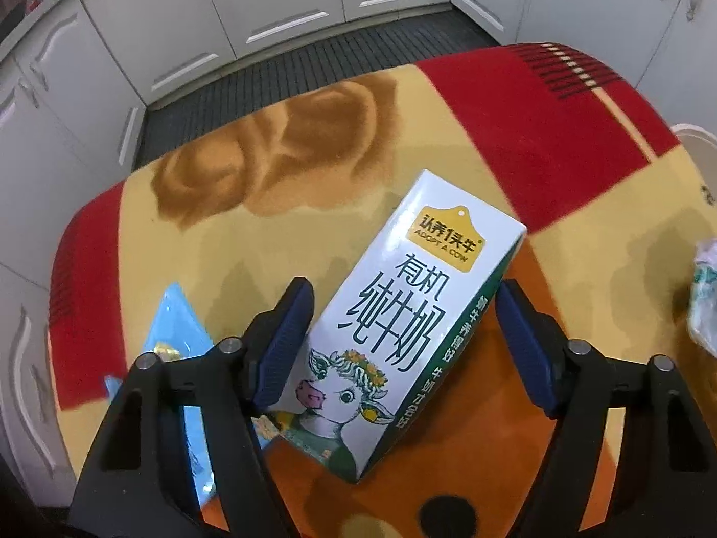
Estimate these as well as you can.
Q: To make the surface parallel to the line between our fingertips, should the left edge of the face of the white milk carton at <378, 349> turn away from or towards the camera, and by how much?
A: Turn it 4° towards the camera
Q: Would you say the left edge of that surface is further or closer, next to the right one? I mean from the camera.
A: Further
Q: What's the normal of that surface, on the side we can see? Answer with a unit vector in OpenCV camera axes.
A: [-0.20, -0.21, -0.96]
